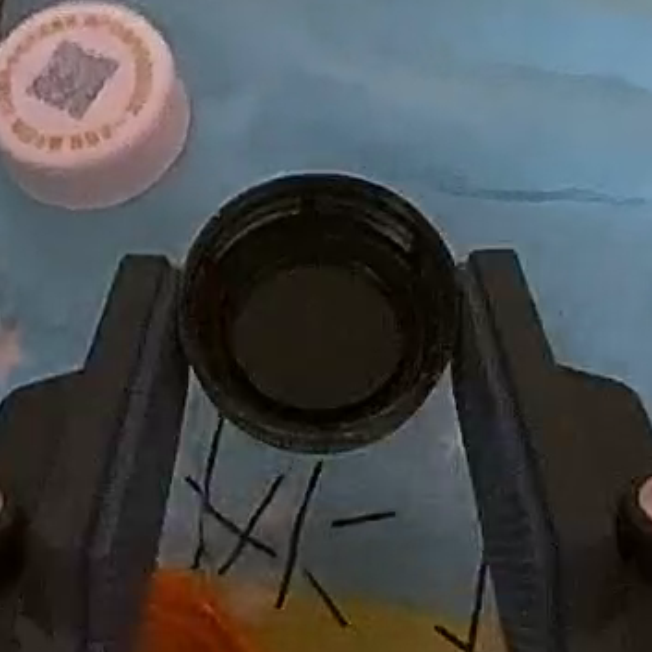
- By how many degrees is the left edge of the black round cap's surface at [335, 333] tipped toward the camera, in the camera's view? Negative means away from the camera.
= -12
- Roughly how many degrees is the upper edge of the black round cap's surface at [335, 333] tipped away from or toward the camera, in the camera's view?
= 1° toward
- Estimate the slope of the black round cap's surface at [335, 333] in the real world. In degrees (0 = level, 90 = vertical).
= 23°
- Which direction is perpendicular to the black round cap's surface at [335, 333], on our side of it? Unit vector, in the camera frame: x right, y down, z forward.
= [-0.21, 0.02, -0.98]
